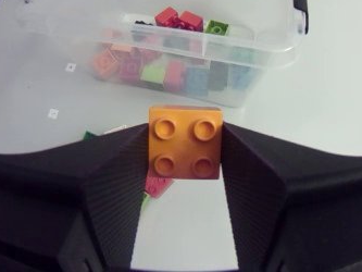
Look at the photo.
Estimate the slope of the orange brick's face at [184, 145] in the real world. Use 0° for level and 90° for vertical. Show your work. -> Normal (right, down, forward): [-0.02, 0.20, -0.98]
Up: [-0.12, -0.24, -0.96]
Result: 26 deg
